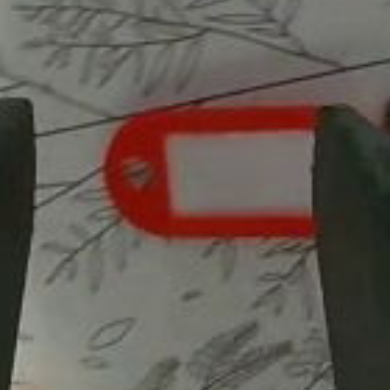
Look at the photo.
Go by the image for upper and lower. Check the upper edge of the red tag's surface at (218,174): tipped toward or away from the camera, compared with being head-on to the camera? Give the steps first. Normal (right, down, forward): (-0.22, 0.28, -0.94)
Result: Toward the camera
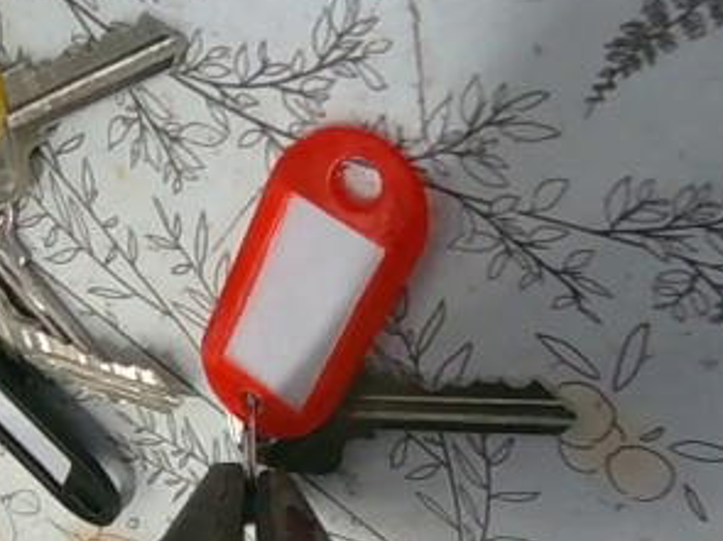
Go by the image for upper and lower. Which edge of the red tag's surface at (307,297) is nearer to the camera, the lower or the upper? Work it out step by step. Normal (right, down, forward): (-0.45, 0.29, -0.85)
Result: The upper edge
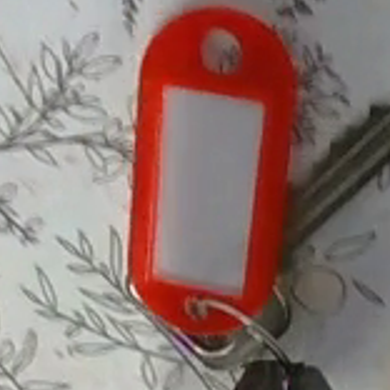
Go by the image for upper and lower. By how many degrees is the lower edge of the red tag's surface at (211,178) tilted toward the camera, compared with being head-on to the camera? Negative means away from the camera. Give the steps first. Normal (right, down, forward): (-0.27, 0.32, -0.91)
Result: -18
